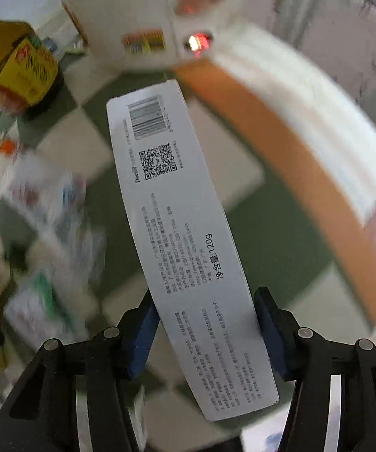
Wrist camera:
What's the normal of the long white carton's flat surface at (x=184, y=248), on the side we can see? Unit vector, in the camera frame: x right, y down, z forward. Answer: [-0.08, -0.07, -0.99]
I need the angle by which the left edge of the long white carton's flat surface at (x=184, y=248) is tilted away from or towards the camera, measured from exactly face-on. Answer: Away from the camera by 5°
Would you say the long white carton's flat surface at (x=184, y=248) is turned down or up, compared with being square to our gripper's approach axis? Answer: Up
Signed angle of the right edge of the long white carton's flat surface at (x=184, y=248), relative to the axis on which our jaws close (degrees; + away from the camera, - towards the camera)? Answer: 1
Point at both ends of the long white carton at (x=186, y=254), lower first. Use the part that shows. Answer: (x=246, y=415) and (x=138, y=88)
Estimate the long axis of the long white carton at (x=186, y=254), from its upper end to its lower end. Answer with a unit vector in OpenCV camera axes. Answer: [0.31, 0.95, -0.09]
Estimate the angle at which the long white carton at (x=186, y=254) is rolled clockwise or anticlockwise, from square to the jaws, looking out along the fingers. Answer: Anticlockwise by 19°
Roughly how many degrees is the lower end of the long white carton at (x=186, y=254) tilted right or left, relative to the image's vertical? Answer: Right by 18°
